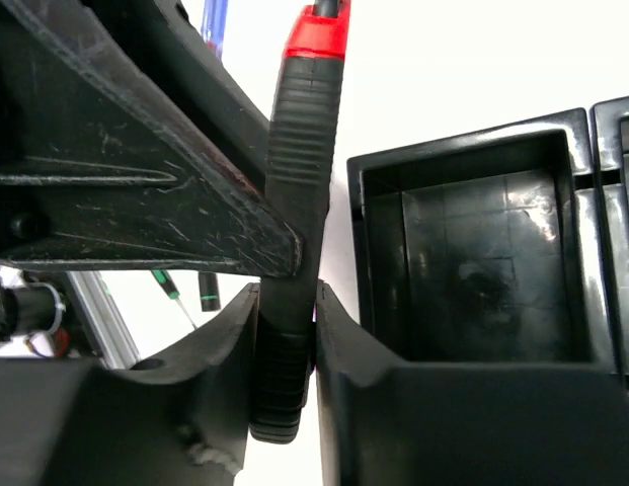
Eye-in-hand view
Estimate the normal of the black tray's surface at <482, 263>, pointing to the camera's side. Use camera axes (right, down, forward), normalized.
x=-0.48, y=-0.04, z=-0.87
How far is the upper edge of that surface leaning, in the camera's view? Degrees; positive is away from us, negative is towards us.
0
